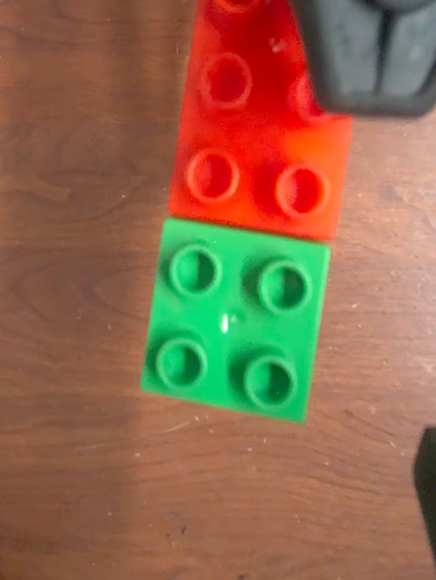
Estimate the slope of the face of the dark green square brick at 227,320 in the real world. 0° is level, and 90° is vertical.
3 degrees

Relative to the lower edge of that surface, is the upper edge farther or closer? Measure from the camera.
closer

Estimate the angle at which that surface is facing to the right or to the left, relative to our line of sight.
to the left by 4 degrees

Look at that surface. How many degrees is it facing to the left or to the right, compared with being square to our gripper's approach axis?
to the left by 7 degrees

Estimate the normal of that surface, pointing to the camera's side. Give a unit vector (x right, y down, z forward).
[-0.08, 0.26, -0.96]

